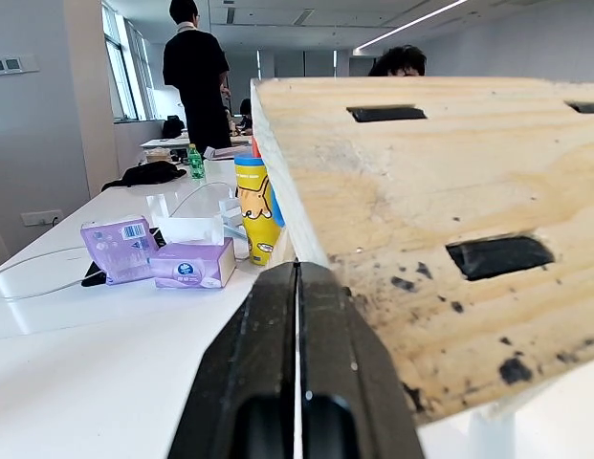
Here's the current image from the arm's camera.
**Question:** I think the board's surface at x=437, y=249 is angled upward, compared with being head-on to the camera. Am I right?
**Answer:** Yes

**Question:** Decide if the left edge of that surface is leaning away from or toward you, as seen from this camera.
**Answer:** Toward

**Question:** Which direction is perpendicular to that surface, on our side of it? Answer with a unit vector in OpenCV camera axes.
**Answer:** [0.13, -0.62, -0.77]

